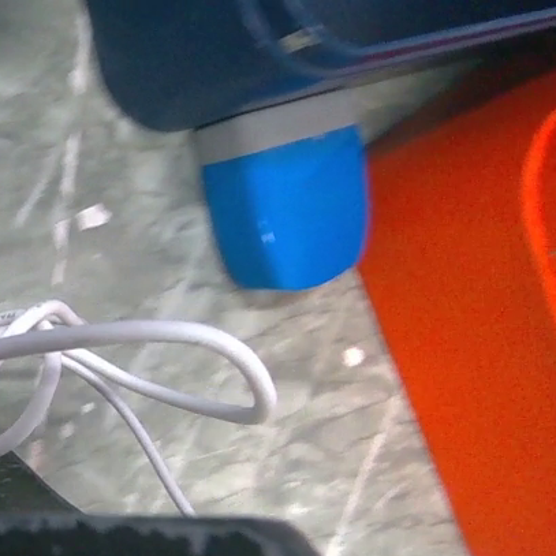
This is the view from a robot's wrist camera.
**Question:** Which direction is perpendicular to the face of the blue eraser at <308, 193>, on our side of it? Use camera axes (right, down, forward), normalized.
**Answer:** [0.72, 0.06, -0.69]

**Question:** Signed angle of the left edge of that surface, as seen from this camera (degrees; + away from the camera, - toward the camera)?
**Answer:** -48

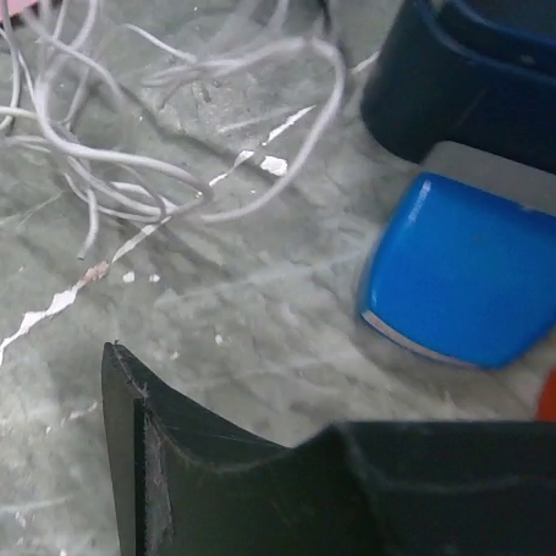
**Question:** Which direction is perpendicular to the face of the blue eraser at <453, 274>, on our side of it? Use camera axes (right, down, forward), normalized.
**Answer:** [0.03, -0.17, -0.98]

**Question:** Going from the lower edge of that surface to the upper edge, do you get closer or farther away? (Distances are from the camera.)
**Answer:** farther away

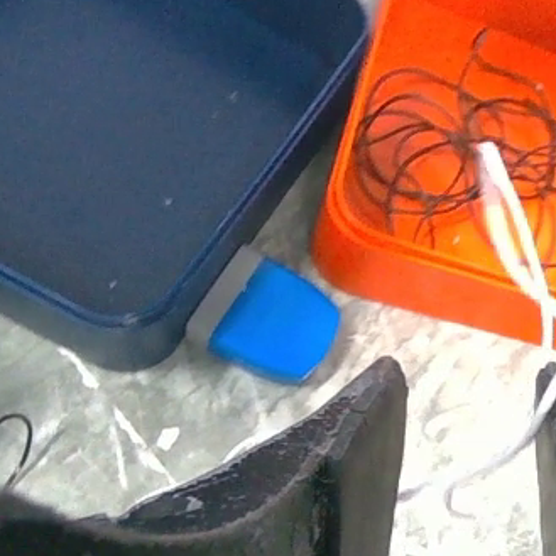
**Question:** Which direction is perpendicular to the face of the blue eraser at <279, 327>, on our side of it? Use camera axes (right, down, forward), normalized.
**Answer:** [0.12, -0.33, -0.94]

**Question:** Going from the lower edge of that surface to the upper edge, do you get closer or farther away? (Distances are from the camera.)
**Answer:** farther away

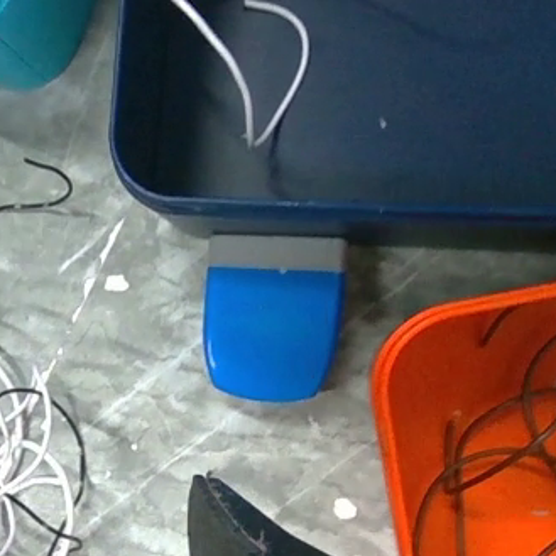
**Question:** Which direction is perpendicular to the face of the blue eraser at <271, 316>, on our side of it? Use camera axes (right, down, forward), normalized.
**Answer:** [-0.11, -0.05, -0.99]

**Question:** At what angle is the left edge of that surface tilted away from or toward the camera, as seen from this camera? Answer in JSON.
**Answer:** {"direction": "away", "degrees": 7}

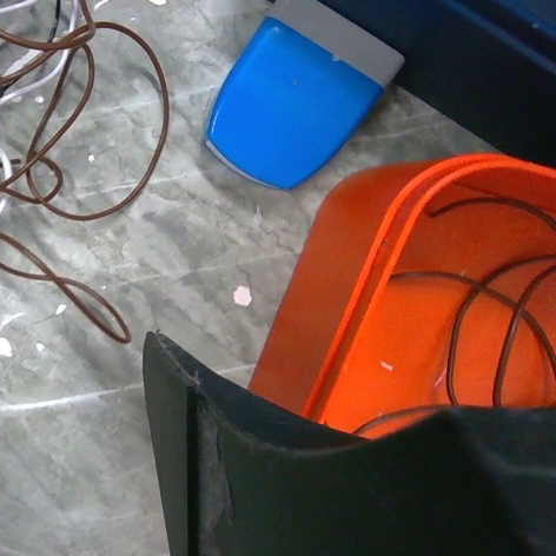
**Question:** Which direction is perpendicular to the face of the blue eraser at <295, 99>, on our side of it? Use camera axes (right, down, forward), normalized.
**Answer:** [0.20, 0.19, -0.96]

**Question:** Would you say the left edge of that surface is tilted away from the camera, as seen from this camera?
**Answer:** no

